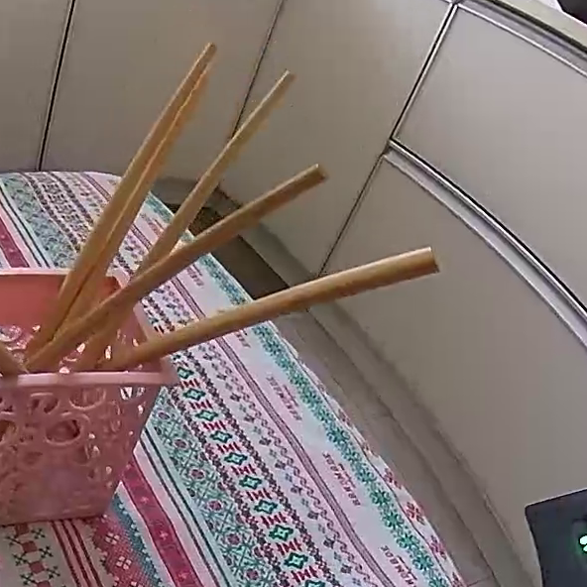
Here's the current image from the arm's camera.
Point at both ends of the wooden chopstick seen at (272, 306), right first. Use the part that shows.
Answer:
(435, 259) and (111, 365)
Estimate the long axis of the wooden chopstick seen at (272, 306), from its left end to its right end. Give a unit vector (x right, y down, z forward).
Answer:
(0.88, -0.32, -0.36)
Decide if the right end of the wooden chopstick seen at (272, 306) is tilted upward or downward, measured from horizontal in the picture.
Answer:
Upward
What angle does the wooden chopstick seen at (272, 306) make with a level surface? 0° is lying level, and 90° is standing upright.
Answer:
53°
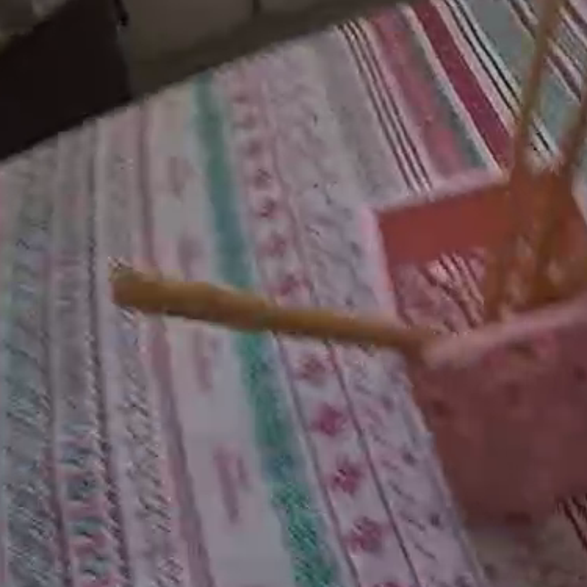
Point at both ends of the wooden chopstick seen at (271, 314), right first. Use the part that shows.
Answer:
(436, 343) and (109, 285)
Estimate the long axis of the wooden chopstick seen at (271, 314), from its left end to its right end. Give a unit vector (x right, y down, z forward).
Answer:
(0.65, 0.13, 0.75)
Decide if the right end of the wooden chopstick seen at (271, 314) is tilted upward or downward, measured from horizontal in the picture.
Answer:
Downward
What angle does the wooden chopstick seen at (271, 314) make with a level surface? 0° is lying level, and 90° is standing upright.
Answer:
51°
